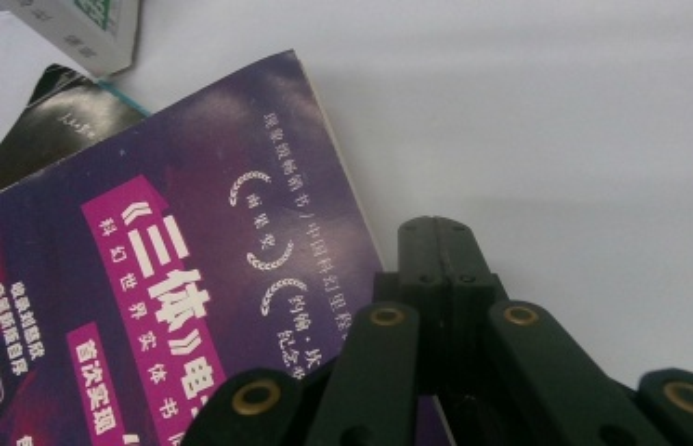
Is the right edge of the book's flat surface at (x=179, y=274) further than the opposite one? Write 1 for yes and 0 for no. 0
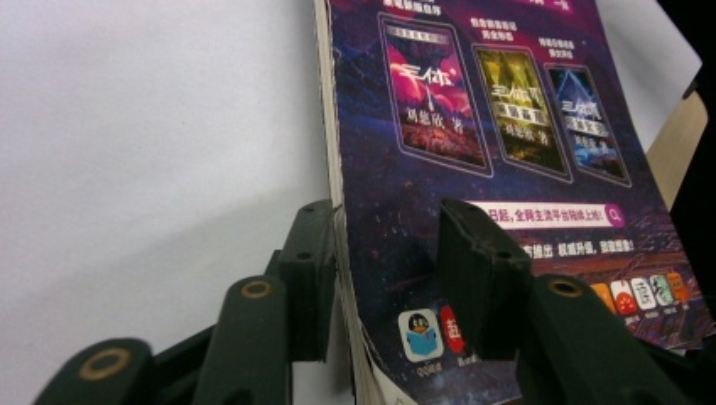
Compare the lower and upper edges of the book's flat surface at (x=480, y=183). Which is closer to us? Lower
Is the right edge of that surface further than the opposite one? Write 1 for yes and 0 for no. 1
